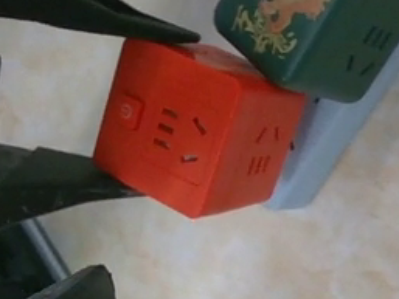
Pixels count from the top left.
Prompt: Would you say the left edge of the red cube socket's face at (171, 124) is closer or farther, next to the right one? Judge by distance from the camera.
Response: farther

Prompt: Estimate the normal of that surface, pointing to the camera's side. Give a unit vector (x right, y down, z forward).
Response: x=-0.54, y=0.08, z=-0.84

